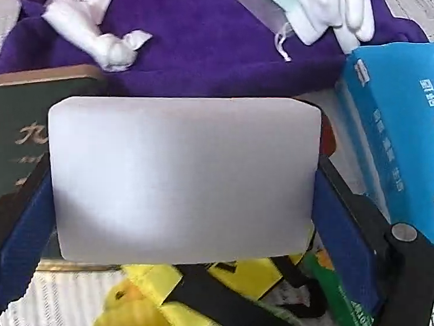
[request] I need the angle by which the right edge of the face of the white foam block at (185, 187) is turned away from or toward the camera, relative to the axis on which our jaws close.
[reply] 3° away from the camera
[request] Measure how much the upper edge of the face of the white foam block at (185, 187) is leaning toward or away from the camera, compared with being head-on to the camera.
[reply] 19° toward the camera
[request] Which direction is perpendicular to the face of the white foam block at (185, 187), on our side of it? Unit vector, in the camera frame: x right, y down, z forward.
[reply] [0.16, 0.27, -0.95]
